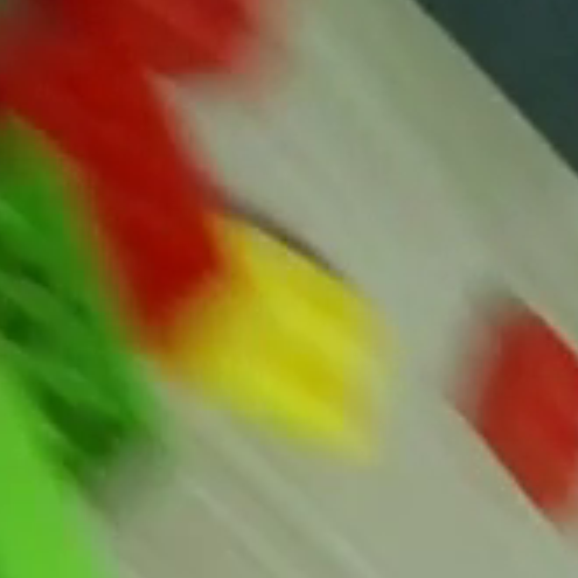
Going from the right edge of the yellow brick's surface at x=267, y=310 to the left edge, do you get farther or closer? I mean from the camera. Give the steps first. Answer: Normal (right, down, forward): x=0.76, y=-0.02, z=-0.65
Result: Closer
